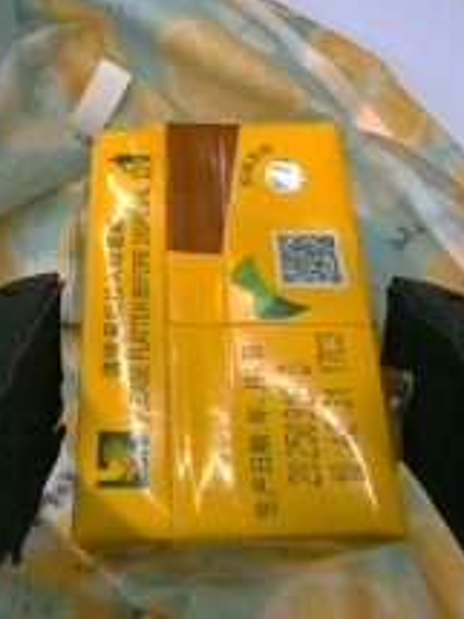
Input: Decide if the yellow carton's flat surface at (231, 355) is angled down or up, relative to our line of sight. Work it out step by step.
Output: Normal (right, down, forward): x=0.07, y=-0.35, z=-0.93
Result: up
